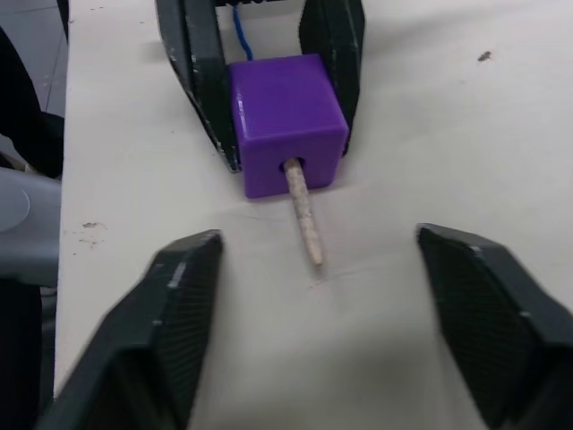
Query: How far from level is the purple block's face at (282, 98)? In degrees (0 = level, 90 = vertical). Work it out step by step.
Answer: Normal (right, down, forward): [0.01, -0.44, -0.90]
Up: [-0.03, -0.48, -0.87]
Result: 4 deg
